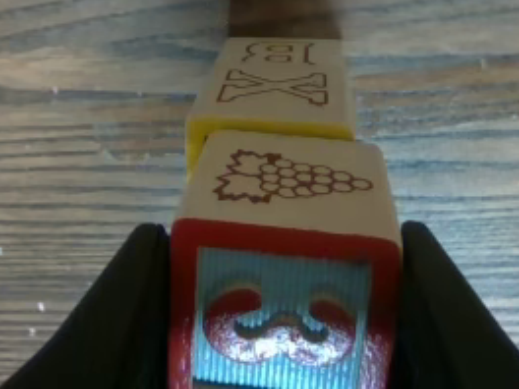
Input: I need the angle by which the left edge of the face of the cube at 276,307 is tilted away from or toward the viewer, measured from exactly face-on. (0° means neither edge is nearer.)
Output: Away from the viewer by 4 deg.
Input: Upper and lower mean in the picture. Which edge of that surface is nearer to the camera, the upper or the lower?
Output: The upper edge.
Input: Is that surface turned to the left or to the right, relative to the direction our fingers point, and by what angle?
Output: To the left by 5 deg.
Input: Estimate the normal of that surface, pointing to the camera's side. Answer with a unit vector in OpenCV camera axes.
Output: x=-0.09, y=0.27, z=-0.96
